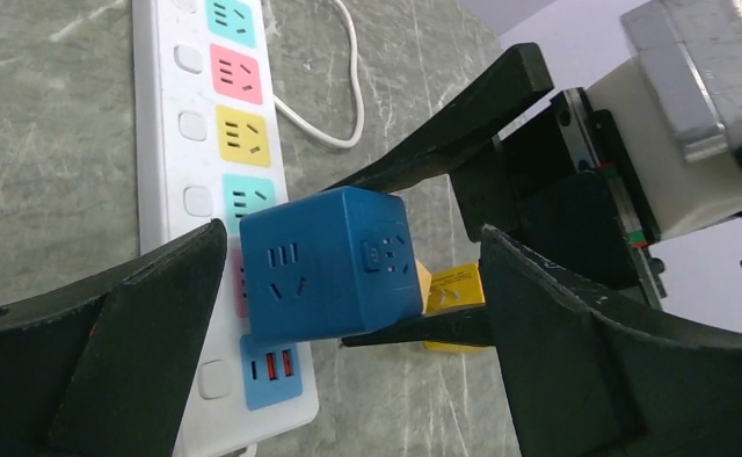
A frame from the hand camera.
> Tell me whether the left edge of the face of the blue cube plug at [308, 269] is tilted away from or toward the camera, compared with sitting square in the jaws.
Away
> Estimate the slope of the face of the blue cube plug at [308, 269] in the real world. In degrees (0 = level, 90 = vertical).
81°
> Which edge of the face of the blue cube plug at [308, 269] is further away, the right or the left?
Left
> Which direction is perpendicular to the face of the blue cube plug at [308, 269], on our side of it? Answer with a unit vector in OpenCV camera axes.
[-0.50, -0.04, -0.86]
